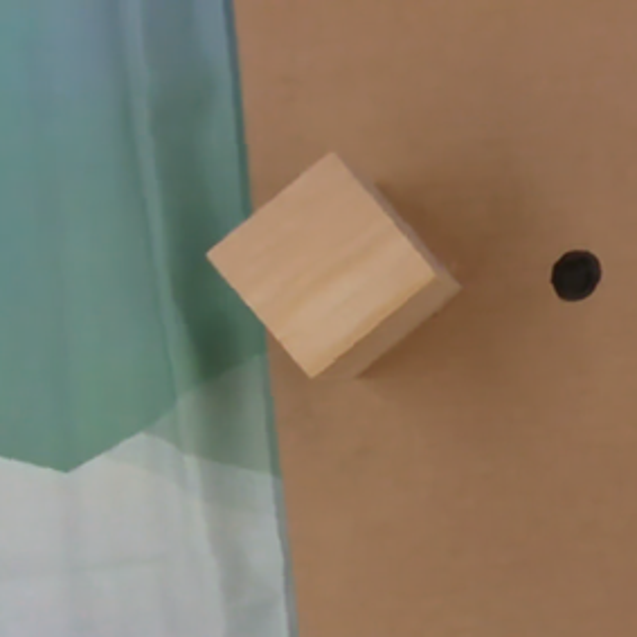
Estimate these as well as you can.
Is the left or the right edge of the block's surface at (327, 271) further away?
The left edge
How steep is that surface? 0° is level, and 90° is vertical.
1 degree
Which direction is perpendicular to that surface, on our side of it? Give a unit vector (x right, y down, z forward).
x=-0.27, y=-0.06, z=-0.96
